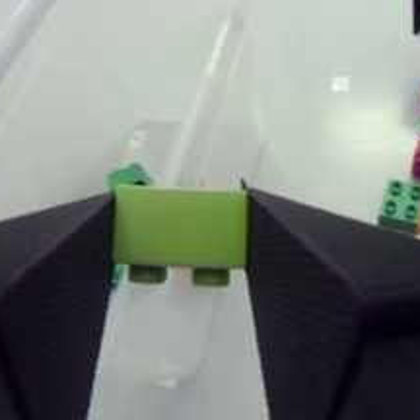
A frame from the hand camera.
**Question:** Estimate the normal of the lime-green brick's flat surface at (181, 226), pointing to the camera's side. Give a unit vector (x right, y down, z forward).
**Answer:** [0.04, 0.01, -1.00]

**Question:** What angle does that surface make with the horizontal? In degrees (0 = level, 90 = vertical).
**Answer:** 32°.

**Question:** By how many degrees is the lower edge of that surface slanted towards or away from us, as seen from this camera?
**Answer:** Away from us by 3°.

